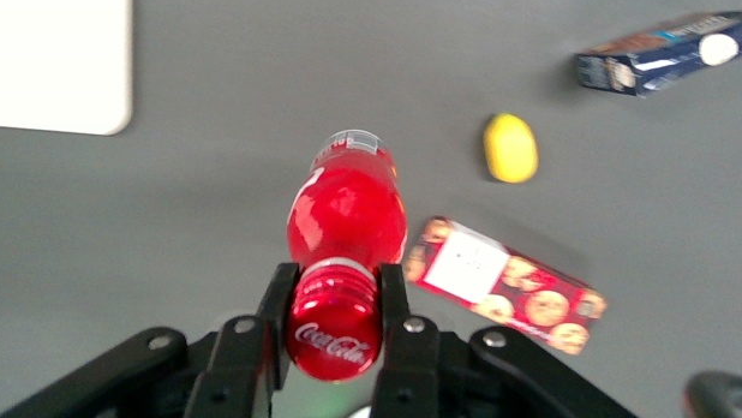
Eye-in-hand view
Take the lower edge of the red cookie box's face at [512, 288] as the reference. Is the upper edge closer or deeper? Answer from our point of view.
closer
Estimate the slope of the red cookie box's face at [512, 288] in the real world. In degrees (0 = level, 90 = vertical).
2°
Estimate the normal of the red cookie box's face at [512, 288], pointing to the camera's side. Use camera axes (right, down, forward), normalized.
(0.06, 0.31, -0.95)
